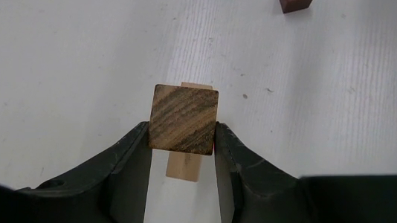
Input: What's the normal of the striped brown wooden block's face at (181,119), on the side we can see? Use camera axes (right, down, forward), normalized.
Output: [-0.03, -0.13, -0.99]
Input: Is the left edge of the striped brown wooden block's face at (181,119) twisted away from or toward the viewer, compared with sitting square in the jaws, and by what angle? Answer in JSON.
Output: {"direction": "away", "degrees": 3}
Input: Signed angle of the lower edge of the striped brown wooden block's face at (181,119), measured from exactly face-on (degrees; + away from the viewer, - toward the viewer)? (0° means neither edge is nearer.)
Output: -6
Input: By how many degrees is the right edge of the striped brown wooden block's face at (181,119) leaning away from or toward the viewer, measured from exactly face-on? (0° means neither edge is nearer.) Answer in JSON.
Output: {"direction": "toward", "degrees": 5}
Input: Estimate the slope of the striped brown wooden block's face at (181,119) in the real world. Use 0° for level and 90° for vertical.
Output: 4°
